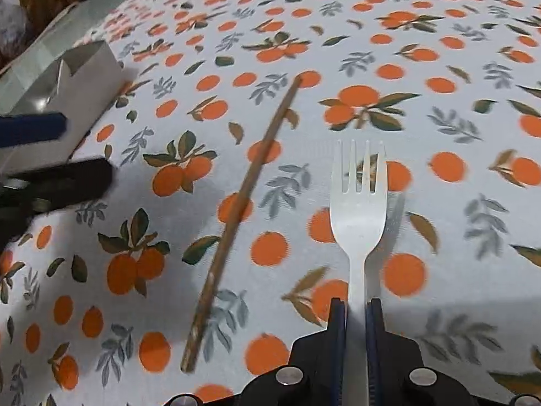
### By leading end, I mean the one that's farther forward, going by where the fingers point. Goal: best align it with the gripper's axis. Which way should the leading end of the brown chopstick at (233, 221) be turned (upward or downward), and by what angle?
Turn it 46° downward.

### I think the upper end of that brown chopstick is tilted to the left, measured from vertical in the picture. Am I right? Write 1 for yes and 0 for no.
0

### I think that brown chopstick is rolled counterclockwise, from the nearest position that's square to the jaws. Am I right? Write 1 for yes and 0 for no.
0

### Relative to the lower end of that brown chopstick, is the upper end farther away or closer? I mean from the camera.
Farther away.

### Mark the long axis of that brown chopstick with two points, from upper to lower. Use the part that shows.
(299, 75) and (185, 372)

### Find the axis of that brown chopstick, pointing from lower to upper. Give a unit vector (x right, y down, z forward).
x=0.30, y=-0.83, z=0.47

